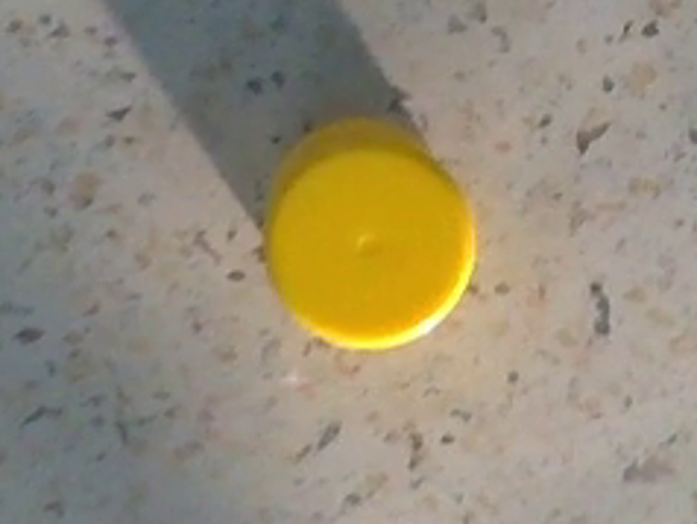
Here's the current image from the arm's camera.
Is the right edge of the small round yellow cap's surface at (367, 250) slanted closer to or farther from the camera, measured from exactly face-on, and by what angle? farther by 3 degrees
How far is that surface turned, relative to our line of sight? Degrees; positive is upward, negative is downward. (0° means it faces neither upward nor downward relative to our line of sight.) -11
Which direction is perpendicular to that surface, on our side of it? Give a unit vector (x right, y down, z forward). [0.03, 0.20, -0.98]
